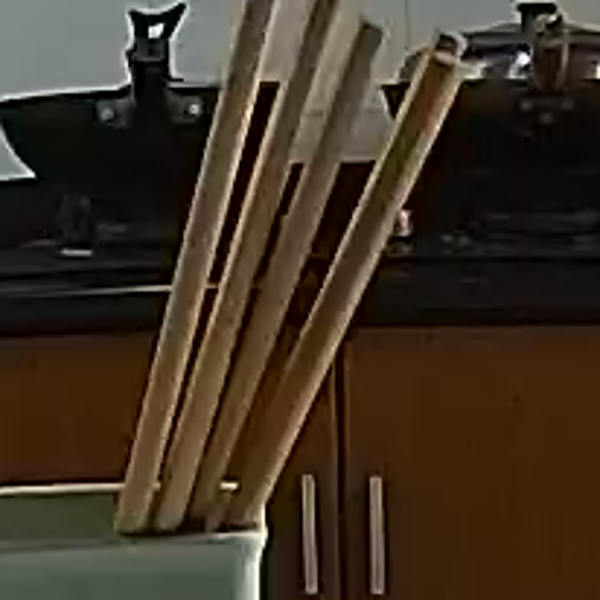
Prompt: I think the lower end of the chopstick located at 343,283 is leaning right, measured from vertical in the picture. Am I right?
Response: no

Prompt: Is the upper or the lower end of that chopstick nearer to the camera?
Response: upper

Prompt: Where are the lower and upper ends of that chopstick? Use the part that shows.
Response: 231,524 and 457,45

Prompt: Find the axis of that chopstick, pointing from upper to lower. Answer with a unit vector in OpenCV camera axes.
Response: x=-0.38, y=0.85, z=0.36

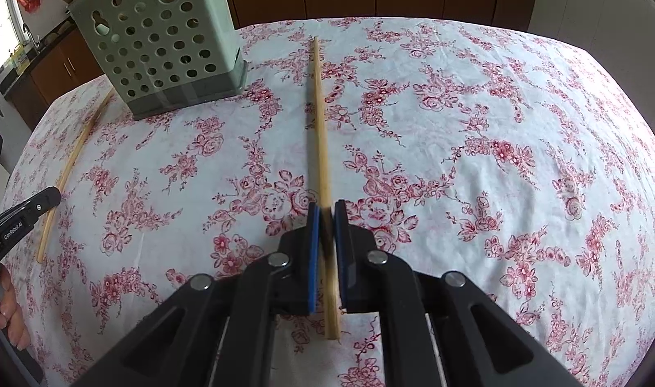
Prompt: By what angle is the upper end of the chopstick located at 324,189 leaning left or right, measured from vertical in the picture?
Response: 4 deg left

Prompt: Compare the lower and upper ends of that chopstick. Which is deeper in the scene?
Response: upper

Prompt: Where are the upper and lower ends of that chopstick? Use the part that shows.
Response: 315,36 and 334,339

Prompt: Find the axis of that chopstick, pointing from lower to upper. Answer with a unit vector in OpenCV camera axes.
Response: x=-0.06, y=-0.86, z=0.50

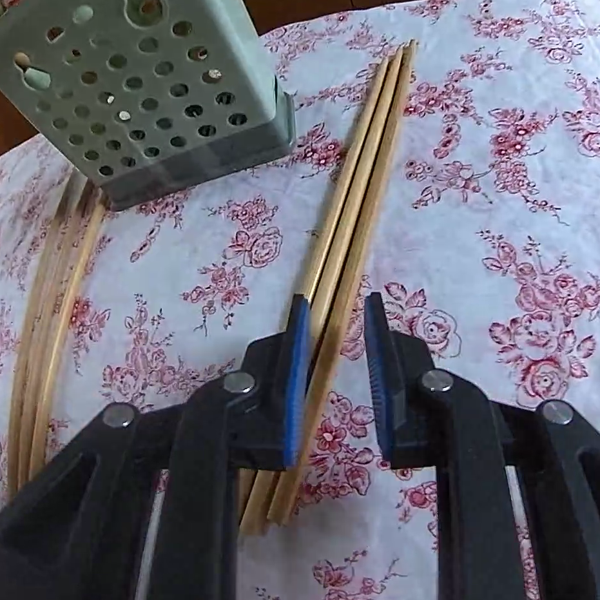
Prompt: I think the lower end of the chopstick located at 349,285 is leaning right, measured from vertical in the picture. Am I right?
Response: no

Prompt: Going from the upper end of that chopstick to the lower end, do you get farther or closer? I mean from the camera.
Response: closer

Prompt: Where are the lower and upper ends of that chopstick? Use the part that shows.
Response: 278,523 and 412,40

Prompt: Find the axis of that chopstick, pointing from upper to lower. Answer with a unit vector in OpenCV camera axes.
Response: x=-0.30, y=0.91, z=-0.29

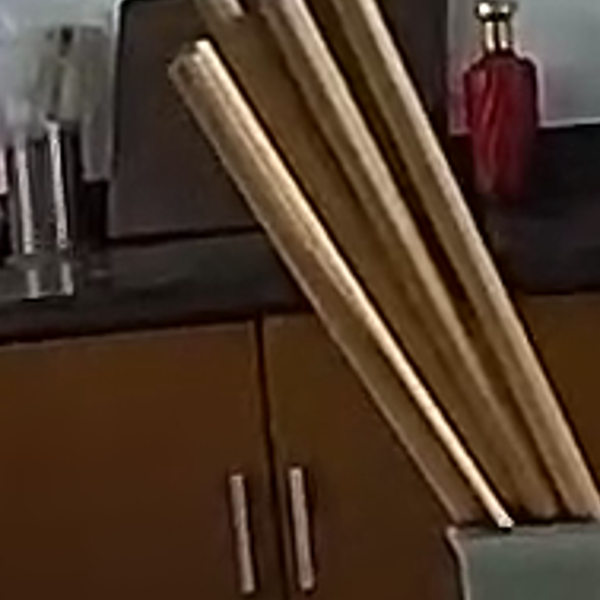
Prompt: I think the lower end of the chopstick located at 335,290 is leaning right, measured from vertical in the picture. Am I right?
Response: yes

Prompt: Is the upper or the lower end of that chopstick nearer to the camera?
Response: upper

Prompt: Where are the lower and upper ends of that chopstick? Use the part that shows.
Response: 490,535 and 186,44

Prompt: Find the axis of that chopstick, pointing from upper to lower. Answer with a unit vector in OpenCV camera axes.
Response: x=0.53, y=0.82, z=0.21

